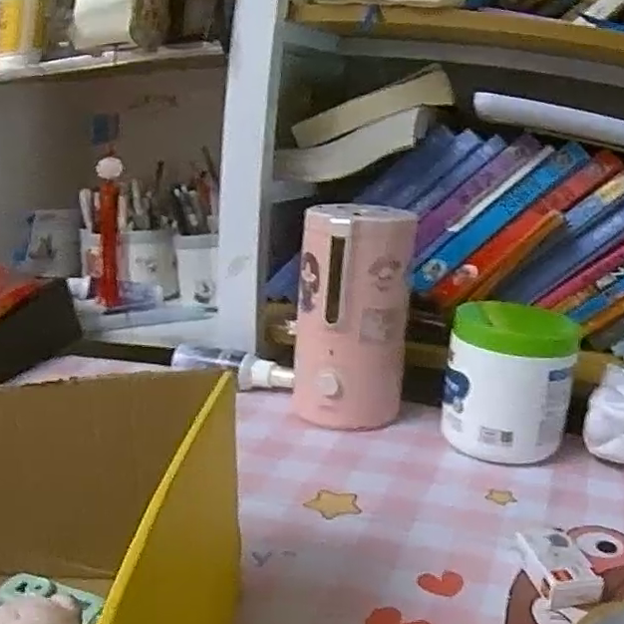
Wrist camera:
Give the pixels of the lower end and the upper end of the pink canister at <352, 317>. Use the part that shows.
<345, 430> and <362, 205>

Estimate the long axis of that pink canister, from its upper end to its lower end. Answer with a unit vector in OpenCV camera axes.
(-0.03, 0.97, 0.24)

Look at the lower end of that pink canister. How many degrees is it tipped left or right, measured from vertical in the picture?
4° left

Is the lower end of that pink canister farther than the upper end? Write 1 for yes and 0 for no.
1

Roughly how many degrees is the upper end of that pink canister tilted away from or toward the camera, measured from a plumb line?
1° away from the camera

